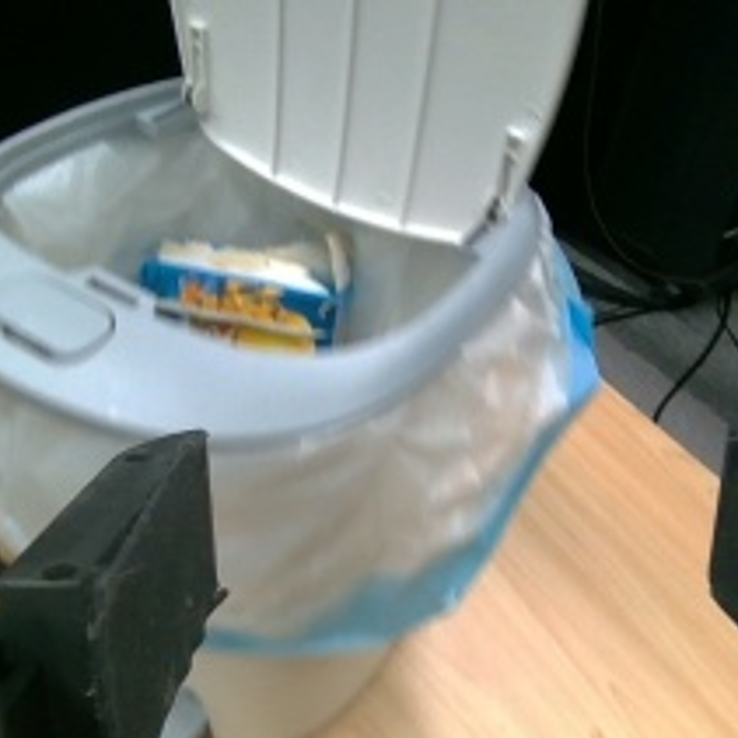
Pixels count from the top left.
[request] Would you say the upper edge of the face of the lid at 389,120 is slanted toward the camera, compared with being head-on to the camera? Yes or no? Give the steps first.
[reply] Normal (right, down, forward): x=-0.53, y=0.48, z=-0.70
Result: Yes.
